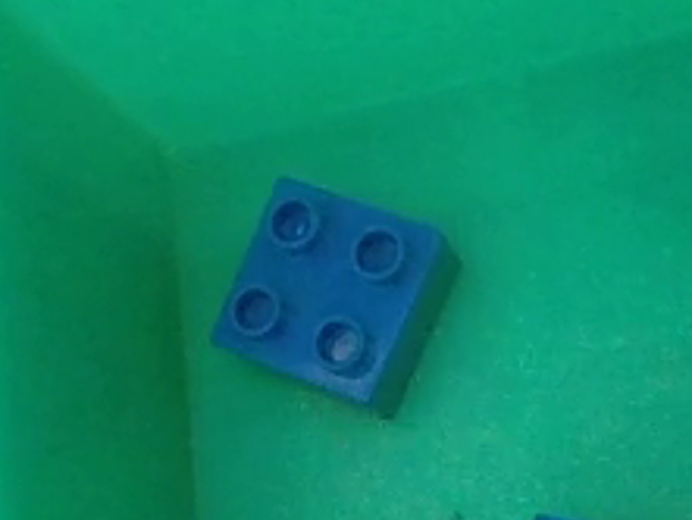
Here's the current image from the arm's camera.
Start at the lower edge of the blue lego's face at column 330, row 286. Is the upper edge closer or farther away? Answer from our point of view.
Farther away
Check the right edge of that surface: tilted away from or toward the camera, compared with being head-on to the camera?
Toward
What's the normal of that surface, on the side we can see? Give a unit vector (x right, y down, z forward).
x=-0.22, y=-0.23, z=-0.95
